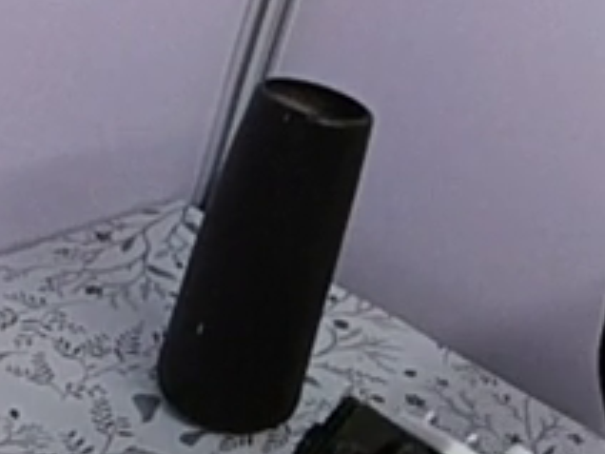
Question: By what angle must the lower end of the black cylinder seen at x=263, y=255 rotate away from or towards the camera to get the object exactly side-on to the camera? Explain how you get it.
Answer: Ends: lower x=210, y=428; upper x=320, y=84
Axis, upper to lower (right, down, forward): [-0.30, 0.89, 0.34]
Result: turn it 23° towards the camera

